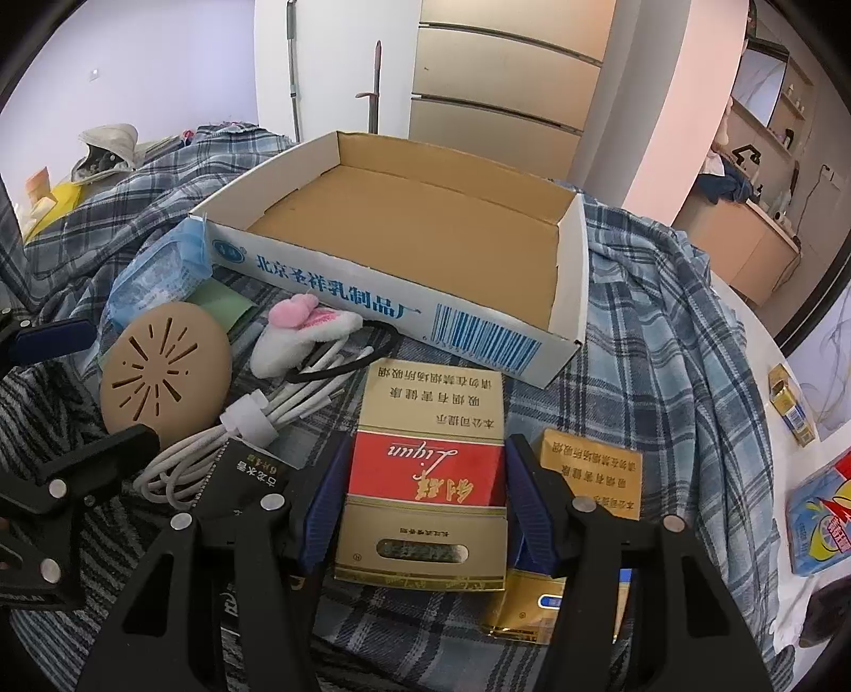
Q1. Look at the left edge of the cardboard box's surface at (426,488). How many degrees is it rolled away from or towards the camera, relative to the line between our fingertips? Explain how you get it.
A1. Normal (right, down, forward): (0.04, -0.60, -0.80)
Line between the fingertips: (1.00, 0.00, 0.01)
Result: towards by 2 deg

